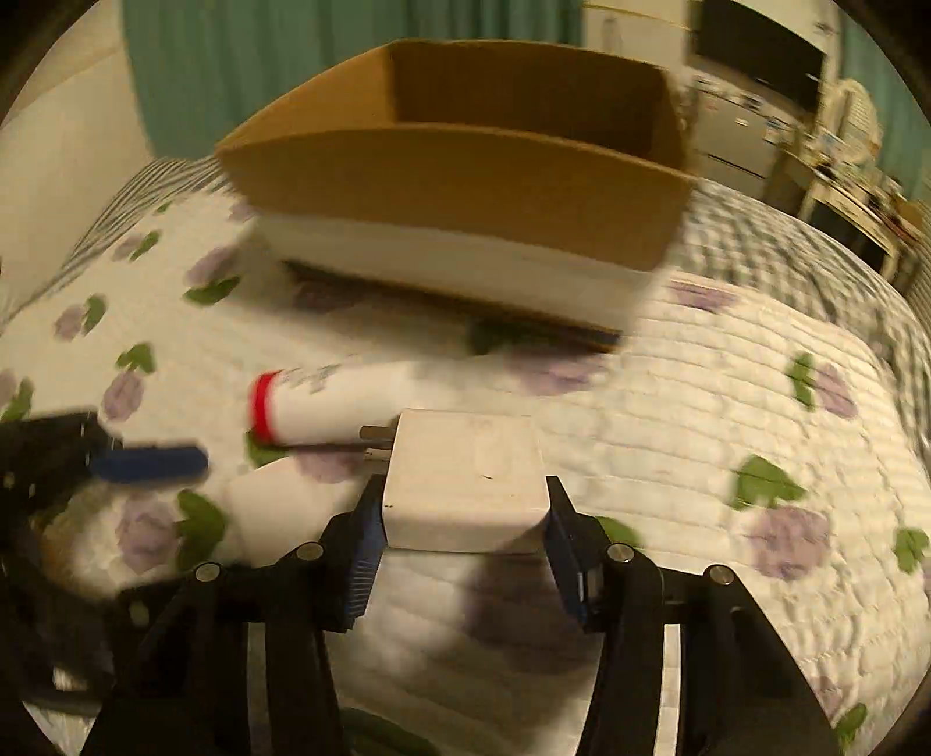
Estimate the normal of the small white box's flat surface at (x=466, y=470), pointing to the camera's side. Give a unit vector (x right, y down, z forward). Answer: [0.07, -0.82, -0.57]
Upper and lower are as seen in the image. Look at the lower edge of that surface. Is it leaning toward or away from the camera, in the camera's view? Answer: toward
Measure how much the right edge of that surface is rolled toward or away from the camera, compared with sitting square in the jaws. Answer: away by 4 degrees
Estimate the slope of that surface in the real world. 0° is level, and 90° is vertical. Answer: 19 degrees
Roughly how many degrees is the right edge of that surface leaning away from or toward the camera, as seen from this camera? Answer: away by 6 degrees
